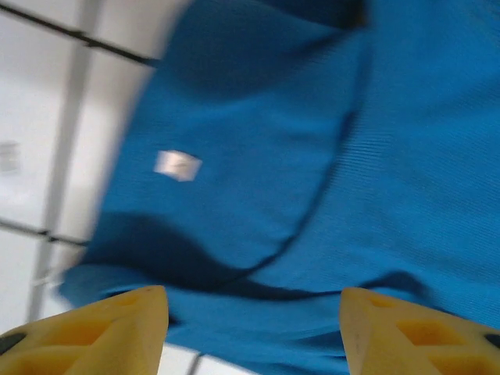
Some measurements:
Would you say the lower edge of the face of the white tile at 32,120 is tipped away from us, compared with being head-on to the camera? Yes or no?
yes

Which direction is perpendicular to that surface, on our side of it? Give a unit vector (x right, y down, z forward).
(0.07, 0.33, -0.94)

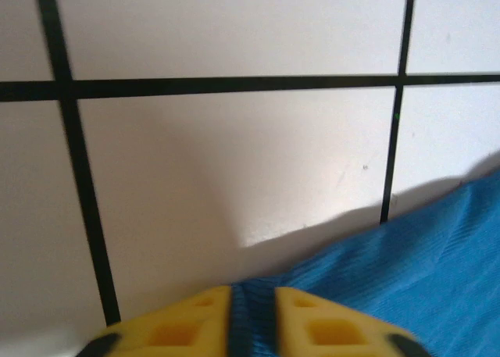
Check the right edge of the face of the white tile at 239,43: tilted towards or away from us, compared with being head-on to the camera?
away

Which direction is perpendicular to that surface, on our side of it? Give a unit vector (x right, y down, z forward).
(0.41, 0.26, -0.88)

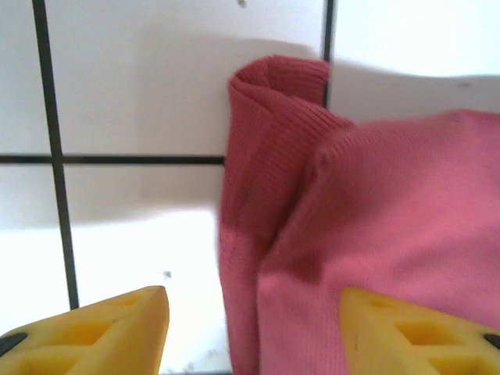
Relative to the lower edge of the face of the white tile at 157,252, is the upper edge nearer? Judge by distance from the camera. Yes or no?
yes

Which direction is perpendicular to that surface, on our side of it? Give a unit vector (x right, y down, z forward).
(0.11, 0.22, -0.97)

